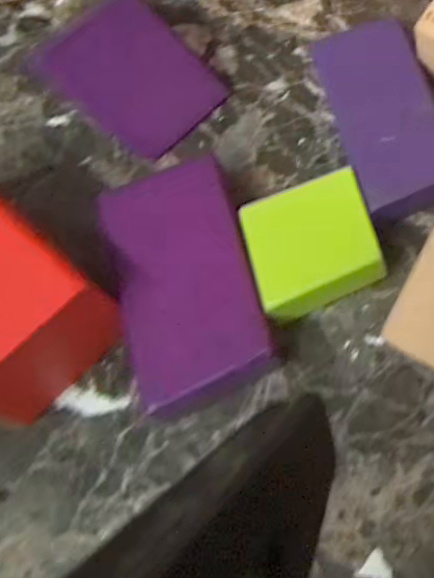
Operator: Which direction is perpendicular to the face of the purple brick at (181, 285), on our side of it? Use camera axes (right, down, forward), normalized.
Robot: x=-0.27, y=-0.32, z=-0.91
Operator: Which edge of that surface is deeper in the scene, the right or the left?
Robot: the left edge
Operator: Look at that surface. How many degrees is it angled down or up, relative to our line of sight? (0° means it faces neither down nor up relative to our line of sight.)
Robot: up by 20°
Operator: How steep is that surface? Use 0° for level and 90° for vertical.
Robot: 1°
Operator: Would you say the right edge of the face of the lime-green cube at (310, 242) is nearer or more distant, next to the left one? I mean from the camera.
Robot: nearer
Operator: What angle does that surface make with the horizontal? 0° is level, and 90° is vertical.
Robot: 2°
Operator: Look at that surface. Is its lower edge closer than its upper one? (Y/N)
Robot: Y
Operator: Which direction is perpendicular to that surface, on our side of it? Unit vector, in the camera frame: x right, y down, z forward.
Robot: x=-0.29, y=-0.29, z=-0.91
